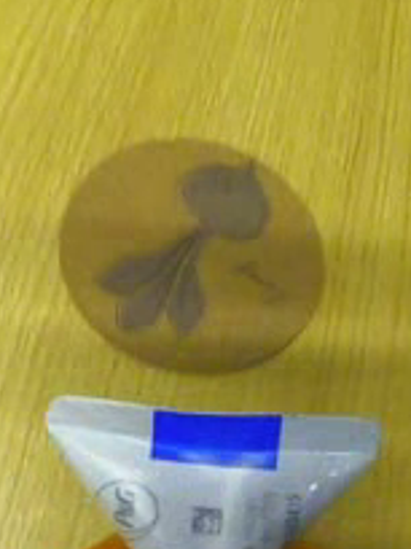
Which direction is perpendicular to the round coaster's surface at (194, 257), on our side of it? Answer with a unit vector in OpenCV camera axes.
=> x=0.18, y=-0.46, z=-0.87
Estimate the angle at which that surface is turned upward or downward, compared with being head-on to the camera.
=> up by 29 degrees
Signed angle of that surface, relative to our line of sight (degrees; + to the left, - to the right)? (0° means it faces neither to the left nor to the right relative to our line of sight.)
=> -11
